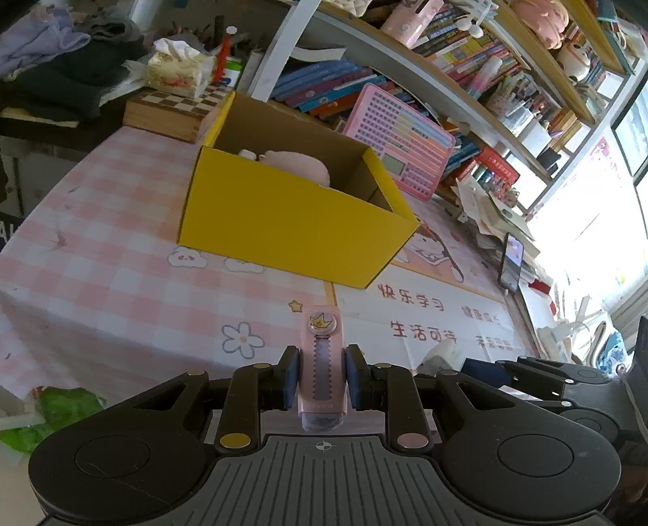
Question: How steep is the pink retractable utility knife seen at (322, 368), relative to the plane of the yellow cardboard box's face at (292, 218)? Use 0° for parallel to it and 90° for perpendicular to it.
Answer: 76 deg.

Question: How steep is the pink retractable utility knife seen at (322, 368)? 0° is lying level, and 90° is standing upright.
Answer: 15 deg.

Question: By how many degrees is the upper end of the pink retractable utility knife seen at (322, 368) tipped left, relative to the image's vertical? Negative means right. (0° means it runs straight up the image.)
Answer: 0

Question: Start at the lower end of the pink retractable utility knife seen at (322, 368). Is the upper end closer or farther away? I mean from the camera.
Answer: Farther away.

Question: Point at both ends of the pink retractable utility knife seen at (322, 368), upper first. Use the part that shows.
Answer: (322, 304) and (322, 431)

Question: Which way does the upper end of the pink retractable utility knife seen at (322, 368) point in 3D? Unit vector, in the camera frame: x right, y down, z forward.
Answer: (0.00, -0.85, 0.53)

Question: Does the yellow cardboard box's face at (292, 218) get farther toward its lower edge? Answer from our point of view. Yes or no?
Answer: Yes.

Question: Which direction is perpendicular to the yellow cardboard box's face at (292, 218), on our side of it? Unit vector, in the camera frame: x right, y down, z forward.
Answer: (0.14, 0.72, -0.68)

